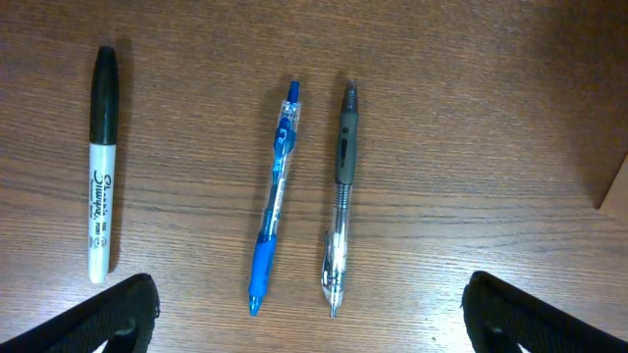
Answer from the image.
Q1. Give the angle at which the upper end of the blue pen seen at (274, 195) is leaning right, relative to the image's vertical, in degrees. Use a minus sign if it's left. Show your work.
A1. Ends: upper (294, 81); lower (254, 315)
Result: 10

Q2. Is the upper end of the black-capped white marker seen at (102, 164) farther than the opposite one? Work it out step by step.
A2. Ends: upper (106, 46); lower (98, 282)
Axis, lower to upper (right, down, forward): [0.17, -0.96, -0.21]
Result: no

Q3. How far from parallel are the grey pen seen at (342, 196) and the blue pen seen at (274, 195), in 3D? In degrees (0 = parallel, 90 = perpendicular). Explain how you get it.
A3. Ends: upper (353, 79); lower (330, 316)
Axis, lower to upper (right, down, forward): [0.07, -0.97, -0.24]
Other ends: upper (294, 81); lower (254, 315)
Other axis, lower to upper: [0.19, -0.96, -0.22]
Result: 7°

